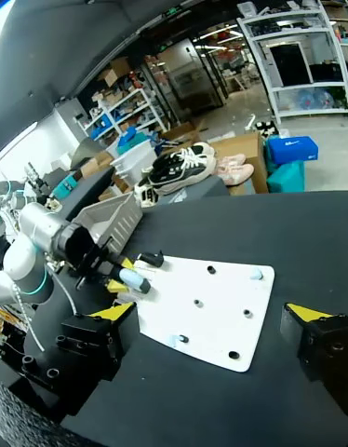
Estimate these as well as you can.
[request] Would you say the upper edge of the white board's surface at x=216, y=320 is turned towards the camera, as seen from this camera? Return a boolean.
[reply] false
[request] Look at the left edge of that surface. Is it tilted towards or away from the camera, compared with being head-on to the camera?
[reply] away
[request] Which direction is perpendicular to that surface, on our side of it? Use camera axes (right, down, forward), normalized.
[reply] (-0.50, -0.67, -0.55)
